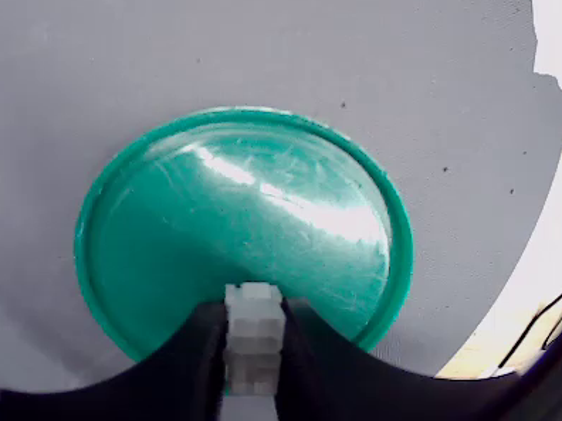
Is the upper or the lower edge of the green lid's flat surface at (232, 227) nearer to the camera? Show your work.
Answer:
Normal (right, down, forward): (0.09, 0.15, -0.99)
Result: upper
